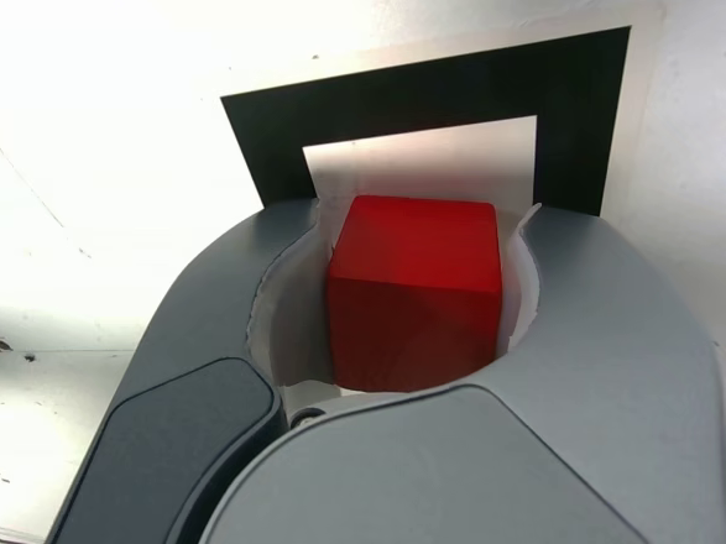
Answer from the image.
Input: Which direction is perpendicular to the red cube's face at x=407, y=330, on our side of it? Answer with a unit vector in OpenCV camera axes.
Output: (-0.15, 0.51, -0.85)
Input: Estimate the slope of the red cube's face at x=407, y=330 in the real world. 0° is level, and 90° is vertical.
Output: 15°
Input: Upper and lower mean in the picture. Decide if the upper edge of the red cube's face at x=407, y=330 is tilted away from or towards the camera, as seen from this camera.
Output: Towards
